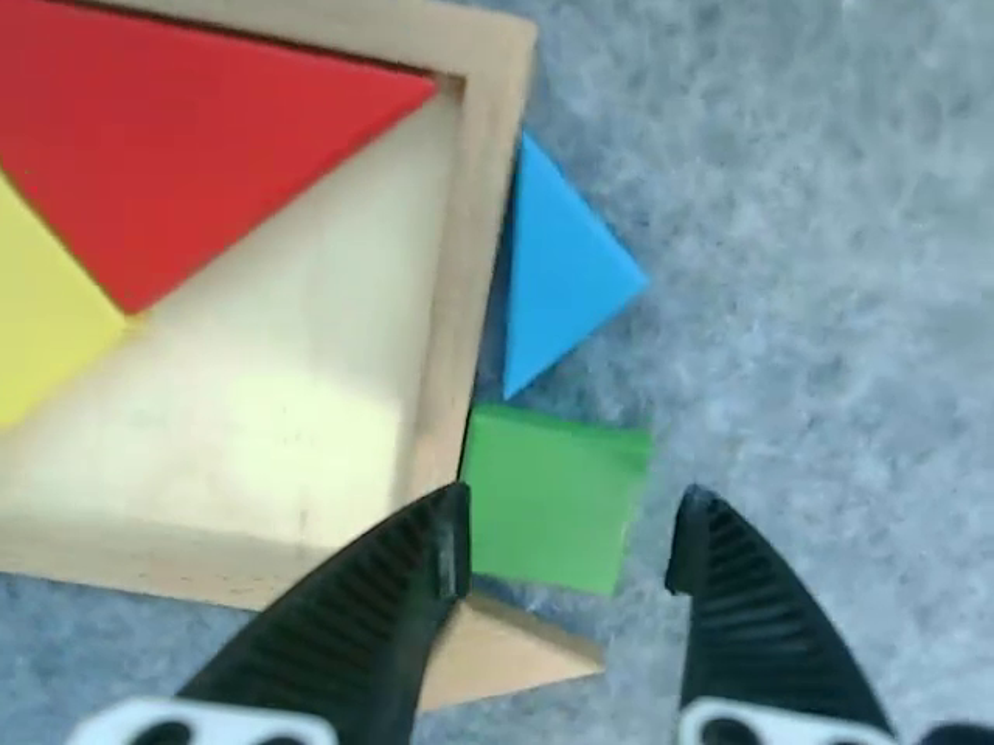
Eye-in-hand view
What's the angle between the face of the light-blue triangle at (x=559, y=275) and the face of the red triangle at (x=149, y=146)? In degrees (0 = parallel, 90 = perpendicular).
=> 1 deg.
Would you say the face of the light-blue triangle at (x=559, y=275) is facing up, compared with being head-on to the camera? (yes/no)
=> No.
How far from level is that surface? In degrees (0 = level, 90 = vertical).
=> 1 deg.
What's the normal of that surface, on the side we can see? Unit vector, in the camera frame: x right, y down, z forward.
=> (-0.05, 0.31, -0.95)
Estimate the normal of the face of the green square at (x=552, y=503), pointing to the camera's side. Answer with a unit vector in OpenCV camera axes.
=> (-0.06, 0.33, -0.94)
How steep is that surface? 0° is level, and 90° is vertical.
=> 2 deg.
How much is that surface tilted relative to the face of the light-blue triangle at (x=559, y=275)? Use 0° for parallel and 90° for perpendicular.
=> 2 deg.
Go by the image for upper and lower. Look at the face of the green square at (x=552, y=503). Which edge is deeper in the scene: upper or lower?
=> Lower.
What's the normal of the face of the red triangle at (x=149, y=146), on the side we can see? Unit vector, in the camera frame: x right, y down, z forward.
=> (-0.03, 0.30, -0.95)
